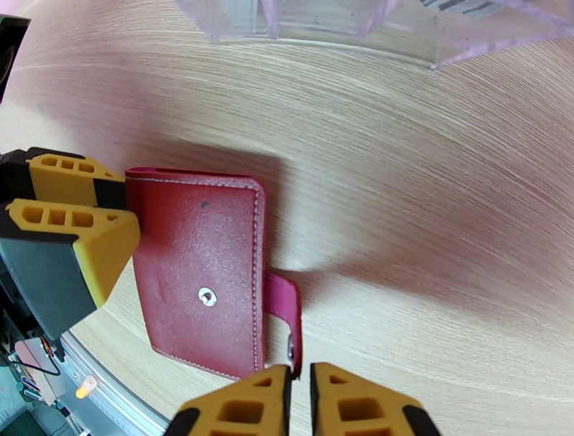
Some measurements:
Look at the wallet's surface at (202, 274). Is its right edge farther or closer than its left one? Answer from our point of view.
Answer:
closer
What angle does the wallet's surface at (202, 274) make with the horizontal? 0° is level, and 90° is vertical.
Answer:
4°
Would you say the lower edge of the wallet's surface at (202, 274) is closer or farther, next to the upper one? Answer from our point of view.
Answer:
farther
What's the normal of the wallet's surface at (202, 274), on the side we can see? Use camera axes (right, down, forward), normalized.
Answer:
x=-0.29, y=0.23, z=-0.93
